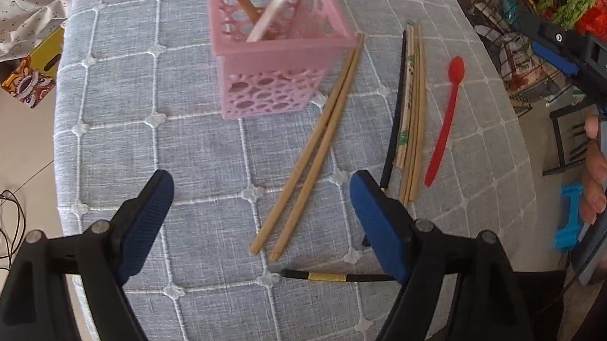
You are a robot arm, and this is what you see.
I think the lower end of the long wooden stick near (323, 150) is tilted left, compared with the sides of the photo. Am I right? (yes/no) Yes
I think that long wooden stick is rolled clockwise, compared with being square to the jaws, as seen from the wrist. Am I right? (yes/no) Yes
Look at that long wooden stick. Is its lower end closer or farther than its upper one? Closer
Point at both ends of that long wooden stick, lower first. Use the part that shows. (272, 260) and (362, 35)
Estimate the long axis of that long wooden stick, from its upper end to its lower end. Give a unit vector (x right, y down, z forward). [-0.38, 0.89, -0.26]
